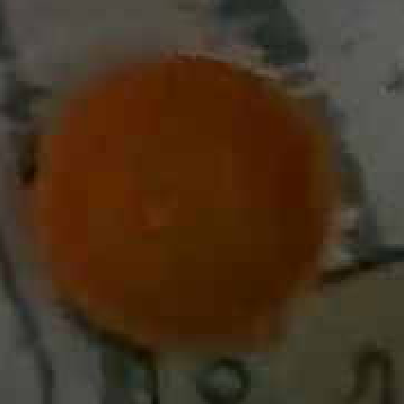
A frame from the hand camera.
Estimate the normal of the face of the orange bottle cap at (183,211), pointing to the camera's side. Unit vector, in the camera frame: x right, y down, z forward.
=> [-0.02, -0.08, -1.00]
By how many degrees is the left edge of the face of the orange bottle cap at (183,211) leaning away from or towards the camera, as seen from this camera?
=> 2 deg away
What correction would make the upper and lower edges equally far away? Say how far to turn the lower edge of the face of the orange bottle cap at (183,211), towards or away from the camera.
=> turn it 4 deg away from the camera
